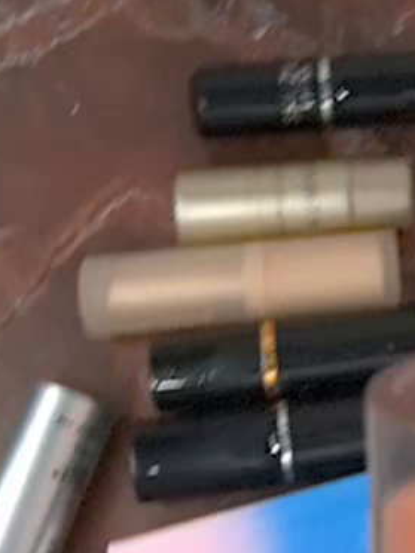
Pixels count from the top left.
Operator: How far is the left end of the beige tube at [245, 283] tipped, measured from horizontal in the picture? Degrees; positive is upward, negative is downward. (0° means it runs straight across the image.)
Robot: -6
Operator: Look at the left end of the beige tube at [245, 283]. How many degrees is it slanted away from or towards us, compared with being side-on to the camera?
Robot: 8 degrees away from us
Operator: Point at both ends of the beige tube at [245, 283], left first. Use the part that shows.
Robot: [79, 299] and [400, 267]
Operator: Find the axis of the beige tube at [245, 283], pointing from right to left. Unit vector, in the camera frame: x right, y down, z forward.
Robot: x=-0.98, y=0.09, z=0.17
